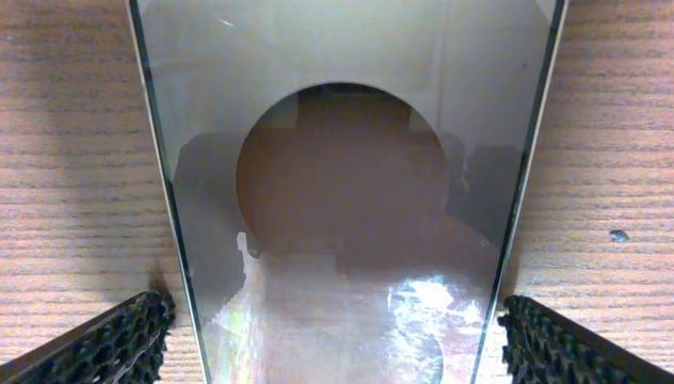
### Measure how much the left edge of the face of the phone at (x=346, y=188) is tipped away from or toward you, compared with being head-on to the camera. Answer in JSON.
{"direction": "toward", "degrees": 1}

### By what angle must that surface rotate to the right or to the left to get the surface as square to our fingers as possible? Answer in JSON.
{"turn": "left", "degrees": 1}

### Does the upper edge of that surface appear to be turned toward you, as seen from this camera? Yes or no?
yes

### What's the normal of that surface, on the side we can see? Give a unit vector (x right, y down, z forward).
[-0.01, 0.37, -0.93]

